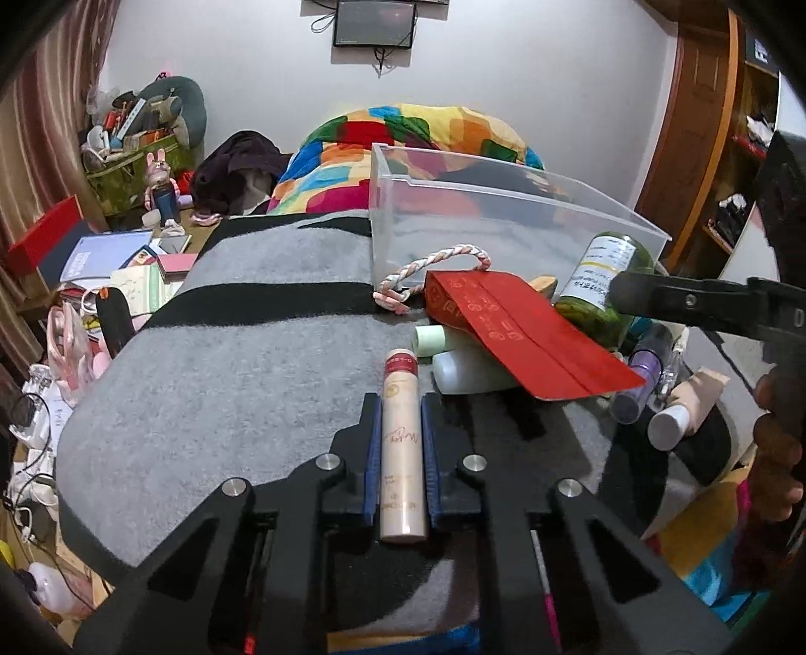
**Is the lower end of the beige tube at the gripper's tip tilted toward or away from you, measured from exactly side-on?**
Toward

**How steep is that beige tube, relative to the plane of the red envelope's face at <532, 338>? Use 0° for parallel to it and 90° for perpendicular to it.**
6 degrees

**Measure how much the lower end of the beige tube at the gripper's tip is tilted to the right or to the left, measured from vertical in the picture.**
0 degrees

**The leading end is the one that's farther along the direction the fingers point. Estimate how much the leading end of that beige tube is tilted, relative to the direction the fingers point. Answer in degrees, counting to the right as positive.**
1

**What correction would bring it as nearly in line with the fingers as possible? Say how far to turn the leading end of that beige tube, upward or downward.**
Turn it 20 degrees down

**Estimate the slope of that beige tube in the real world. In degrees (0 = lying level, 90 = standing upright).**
5 degrees

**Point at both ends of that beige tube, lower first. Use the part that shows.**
<401, 543> and <402, 348>

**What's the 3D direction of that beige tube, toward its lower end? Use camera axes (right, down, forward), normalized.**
x=0.00, y=0.58, z=-0.81

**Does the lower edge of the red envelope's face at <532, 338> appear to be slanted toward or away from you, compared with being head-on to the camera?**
Toward

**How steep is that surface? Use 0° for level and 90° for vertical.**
11 degrees

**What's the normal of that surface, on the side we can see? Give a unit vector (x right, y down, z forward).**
x=0.04, y=-0.86, z=-0.50

